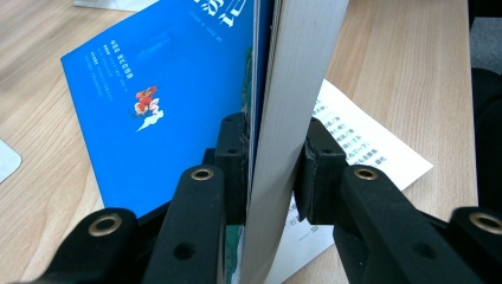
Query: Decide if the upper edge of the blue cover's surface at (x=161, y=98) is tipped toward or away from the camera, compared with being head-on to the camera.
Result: away
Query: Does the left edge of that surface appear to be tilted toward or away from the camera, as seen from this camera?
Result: away
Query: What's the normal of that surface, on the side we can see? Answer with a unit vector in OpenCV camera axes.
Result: [-0.27, -0.36, -0.89]
